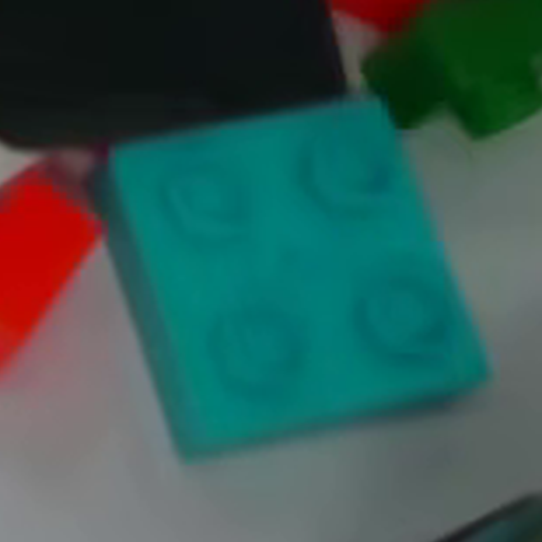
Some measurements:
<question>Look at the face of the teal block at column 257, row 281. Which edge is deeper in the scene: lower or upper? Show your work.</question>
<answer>Normal (right, down, forward): x=0.32, y=-0.16, z=-0.93
Result: Upper.</answer>
